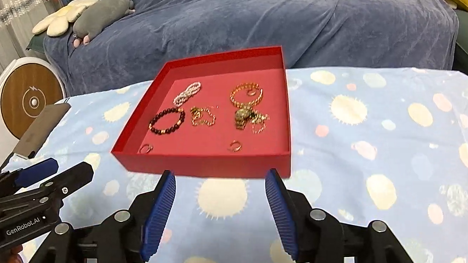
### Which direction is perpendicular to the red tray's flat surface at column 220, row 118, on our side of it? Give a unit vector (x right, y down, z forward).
x=-0.20, y=-0.65, z=-0.73

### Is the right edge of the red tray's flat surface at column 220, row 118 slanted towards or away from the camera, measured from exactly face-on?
Towards the camera

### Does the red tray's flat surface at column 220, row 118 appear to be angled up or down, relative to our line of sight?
Up

